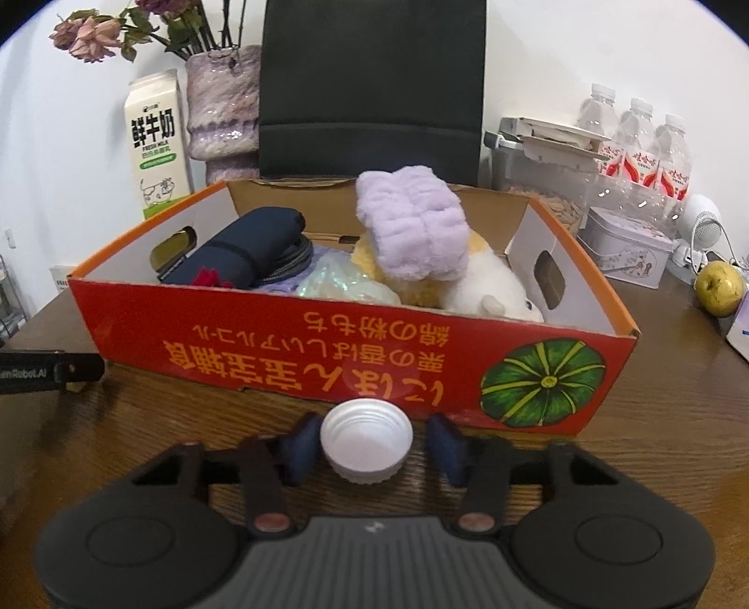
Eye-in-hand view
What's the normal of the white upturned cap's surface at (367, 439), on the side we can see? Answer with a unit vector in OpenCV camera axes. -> x=-0.02, y=-0.79, z=-0.61
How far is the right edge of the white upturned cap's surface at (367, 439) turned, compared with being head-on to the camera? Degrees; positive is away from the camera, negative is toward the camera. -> -2
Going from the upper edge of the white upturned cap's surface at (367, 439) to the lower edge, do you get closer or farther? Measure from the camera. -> closer
